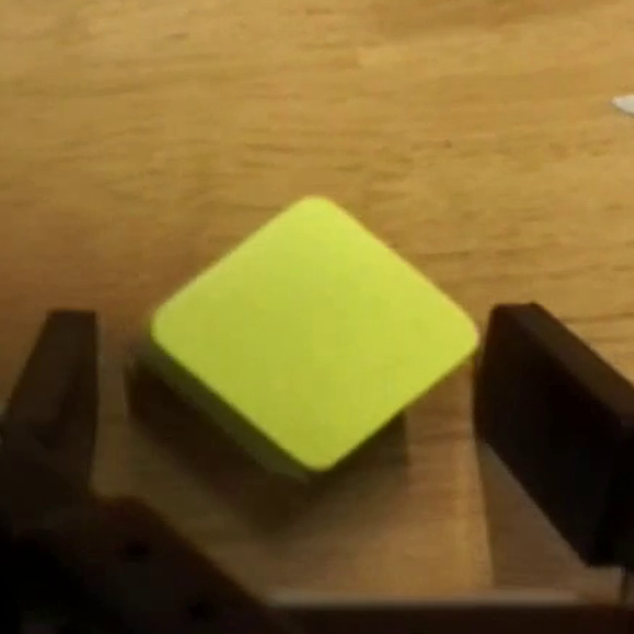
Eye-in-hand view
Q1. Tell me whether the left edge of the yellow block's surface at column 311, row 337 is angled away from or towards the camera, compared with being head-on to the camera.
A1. towards

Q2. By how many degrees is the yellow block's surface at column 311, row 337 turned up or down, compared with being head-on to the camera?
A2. 7 deg up

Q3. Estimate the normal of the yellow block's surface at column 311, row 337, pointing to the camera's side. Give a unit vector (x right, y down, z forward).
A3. (0.21, -0.15, -0.97)

